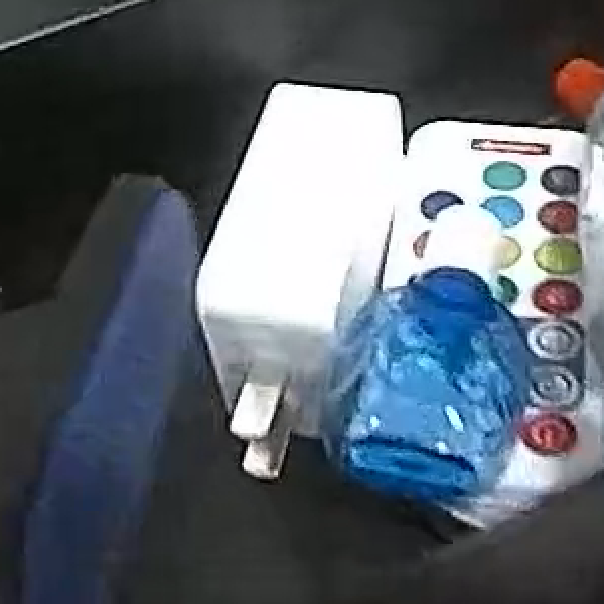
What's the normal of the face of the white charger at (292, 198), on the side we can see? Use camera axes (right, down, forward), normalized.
x=-0.08, y=-0.59, z=-0.81
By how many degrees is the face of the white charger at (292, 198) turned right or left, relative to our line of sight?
Left by 6°
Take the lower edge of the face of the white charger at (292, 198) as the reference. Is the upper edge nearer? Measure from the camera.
Nope
